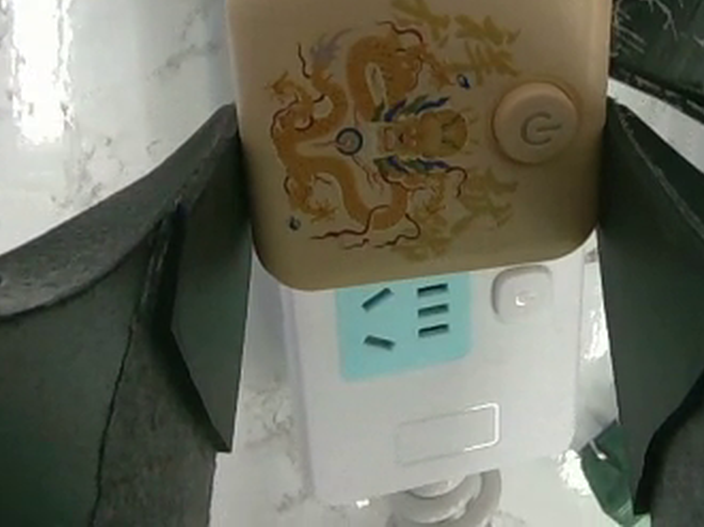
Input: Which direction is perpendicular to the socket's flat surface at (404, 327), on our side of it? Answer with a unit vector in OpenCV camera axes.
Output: (0.27, 0.55, -0.79)
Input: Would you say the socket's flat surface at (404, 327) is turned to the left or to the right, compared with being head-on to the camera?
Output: to the right
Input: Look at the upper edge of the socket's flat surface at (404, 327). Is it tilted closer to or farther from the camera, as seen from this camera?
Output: closer to the camera
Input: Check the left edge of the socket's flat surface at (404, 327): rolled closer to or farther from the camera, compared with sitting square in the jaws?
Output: closer to the camera
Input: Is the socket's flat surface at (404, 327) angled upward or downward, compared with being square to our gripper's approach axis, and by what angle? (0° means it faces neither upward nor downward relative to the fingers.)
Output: upward by 31 deg
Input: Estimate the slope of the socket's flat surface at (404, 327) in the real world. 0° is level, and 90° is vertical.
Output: 5 deg
